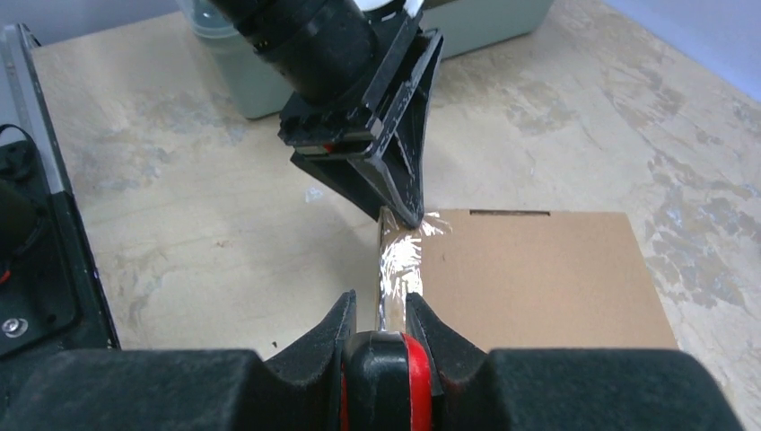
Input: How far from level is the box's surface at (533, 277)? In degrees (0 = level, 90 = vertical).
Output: 0 degrees
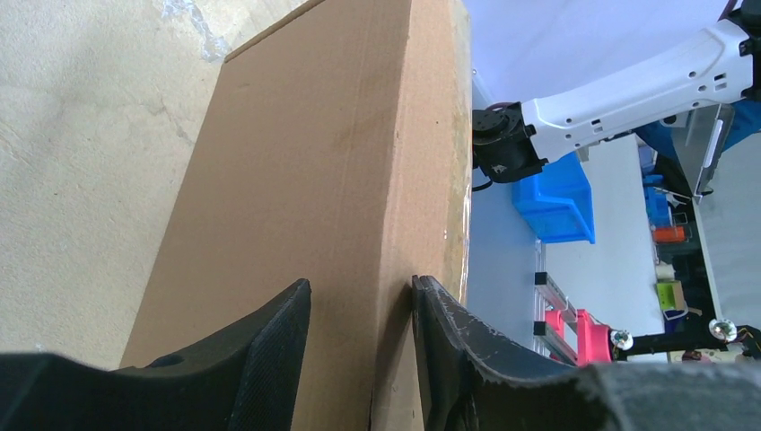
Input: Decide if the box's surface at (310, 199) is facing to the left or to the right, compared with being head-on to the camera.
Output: to the left
